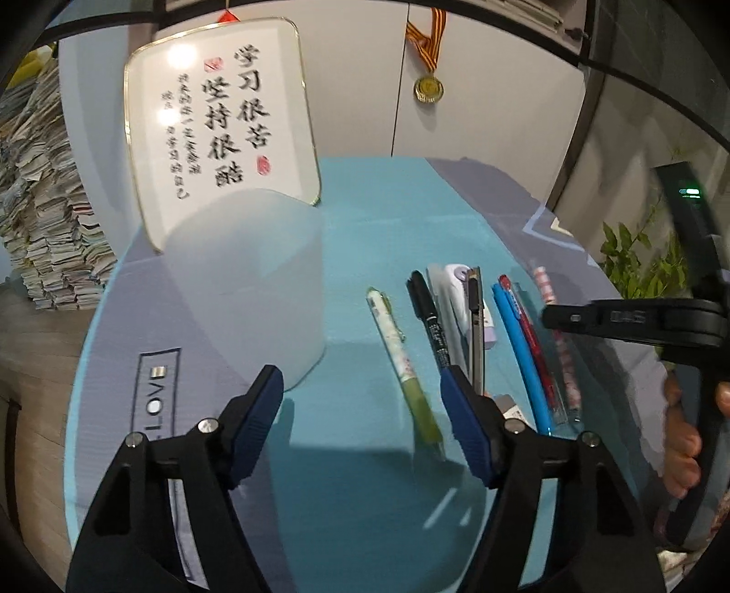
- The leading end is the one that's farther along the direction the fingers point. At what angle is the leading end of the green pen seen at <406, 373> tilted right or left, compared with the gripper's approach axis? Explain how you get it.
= Ends: upper <372, 287>; lower <439, 460>
Axis, lower to upper (right, down, forward): [-0.28, -0.76, 0.59]
Fingers: [-0.01, -0.26, 0.97]
Result: 20° left.
